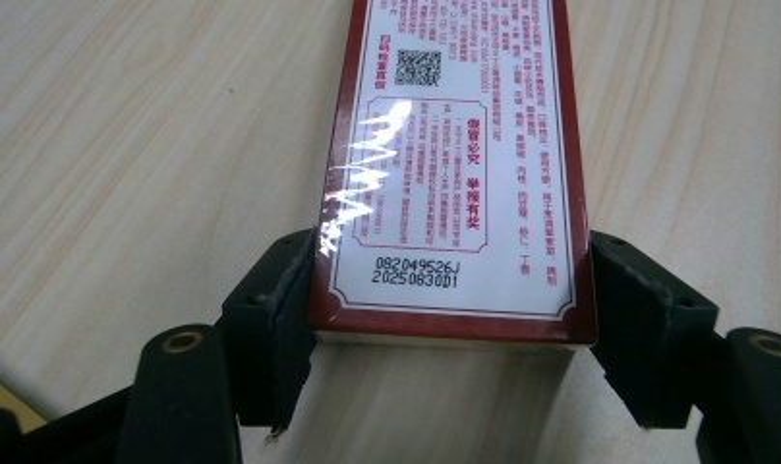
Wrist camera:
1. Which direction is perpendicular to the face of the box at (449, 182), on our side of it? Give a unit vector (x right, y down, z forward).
[-0.04, -0.35, -0.93]
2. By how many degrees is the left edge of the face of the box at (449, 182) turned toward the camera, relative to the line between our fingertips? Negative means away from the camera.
0
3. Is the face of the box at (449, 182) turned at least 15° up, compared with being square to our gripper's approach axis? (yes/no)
yes
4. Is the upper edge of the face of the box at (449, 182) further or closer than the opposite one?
further
